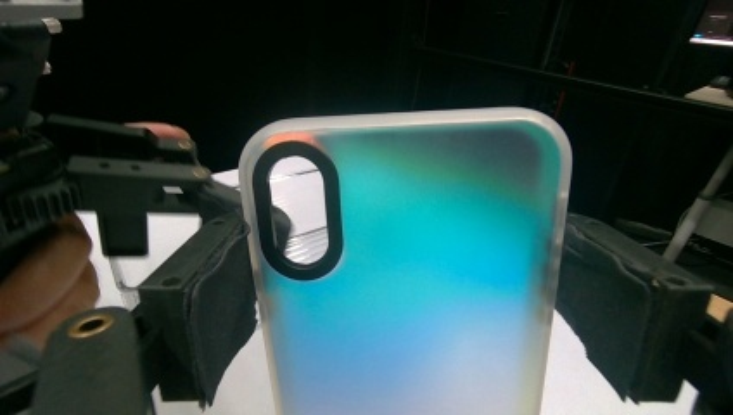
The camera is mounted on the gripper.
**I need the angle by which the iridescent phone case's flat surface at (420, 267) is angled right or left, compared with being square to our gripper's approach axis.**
2° left

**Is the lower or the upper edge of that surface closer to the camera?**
The upper edge

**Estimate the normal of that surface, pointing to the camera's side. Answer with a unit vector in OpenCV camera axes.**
(-0.02, 0.30, -0.95)

